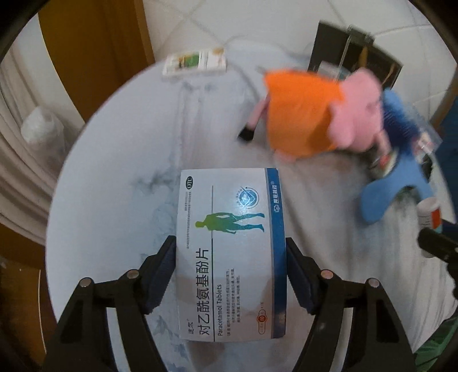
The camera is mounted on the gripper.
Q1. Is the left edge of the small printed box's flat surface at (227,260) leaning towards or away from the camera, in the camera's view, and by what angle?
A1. 5° away.

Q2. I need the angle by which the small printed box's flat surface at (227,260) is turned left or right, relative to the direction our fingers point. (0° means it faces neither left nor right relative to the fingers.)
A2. 7° left.

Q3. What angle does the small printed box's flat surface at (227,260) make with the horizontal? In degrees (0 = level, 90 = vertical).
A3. 9°.

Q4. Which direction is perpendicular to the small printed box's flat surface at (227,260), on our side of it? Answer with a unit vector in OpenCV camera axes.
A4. x=-0.08, y=-0.37, z=-0.92

